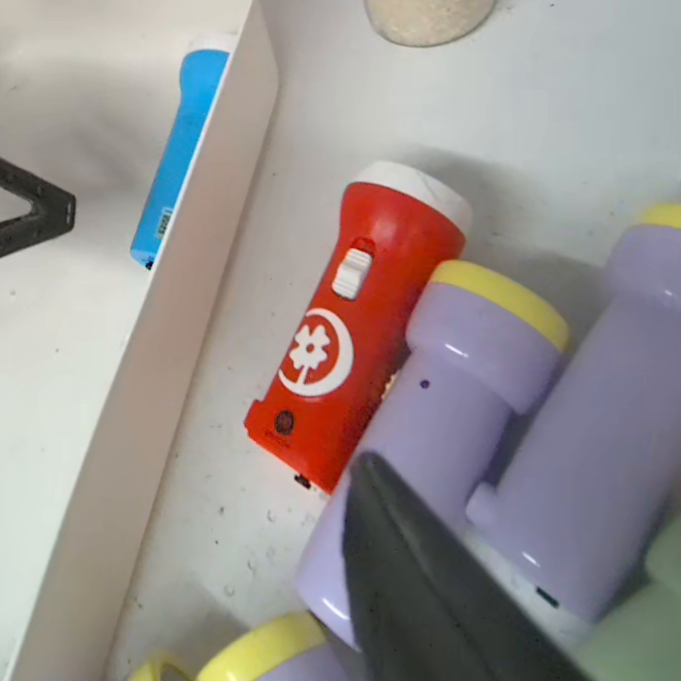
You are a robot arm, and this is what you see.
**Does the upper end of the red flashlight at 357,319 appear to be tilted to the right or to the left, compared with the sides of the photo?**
right

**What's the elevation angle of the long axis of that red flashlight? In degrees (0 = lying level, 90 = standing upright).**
8°

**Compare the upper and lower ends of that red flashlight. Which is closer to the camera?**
lower

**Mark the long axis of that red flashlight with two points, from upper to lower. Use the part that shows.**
421,171 and 290,473

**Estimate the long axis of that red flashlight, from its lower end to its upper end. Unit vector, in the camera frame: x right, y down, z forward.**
x=0.45, y=-0.89, z=0.10

